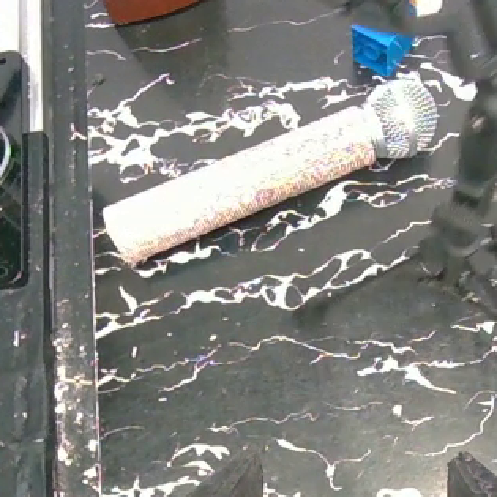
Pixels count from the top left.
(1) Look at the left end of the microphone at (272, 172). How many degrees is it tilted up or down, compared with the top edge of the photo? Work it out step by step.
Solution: Ends: left (112, 241); right (434, 103)
Result: down by 23 degrees
